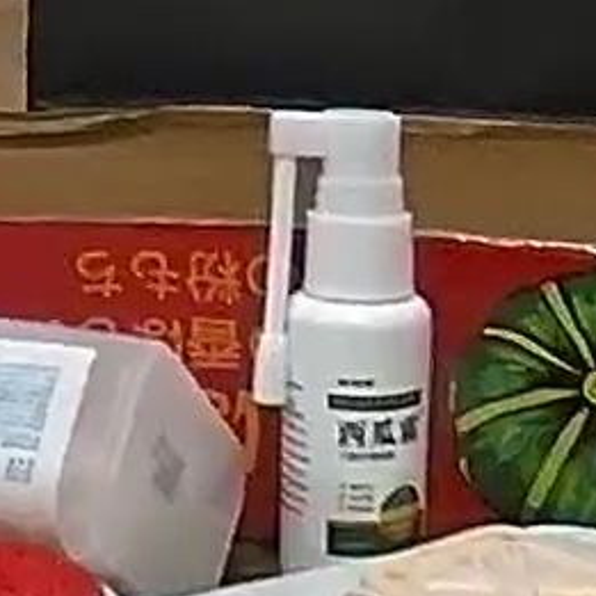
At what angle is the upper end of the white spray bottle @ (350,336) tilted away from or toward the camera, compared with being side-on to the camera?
Toward by 7°
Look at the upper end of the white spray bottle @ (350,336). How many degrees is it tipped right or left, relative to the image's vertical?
Left by 2°
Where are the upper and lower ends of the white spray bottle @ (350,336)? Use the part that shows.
(340,108) and (356,564)
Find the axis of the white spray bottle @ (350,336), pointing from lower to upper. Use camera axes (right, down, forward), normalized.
(-0.03, -0.99, -0.09)
